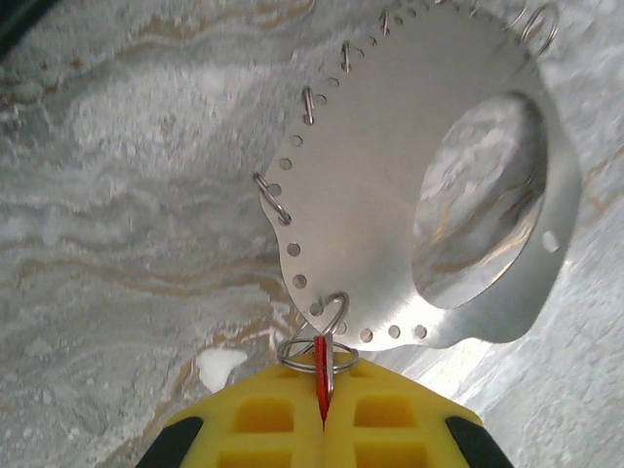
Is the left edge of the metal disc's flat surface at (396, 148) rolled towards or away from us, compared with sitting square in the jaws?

Towards

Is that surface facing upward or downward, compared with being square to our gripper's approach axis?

Up

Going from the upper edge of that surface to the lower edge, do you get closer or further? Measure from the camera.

Closer

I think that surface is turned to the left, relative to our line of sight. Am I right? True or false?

False

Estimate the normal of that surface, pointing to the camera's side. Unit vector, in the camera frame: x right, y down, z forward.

x=0.39, y=-0.08, z=-0.92

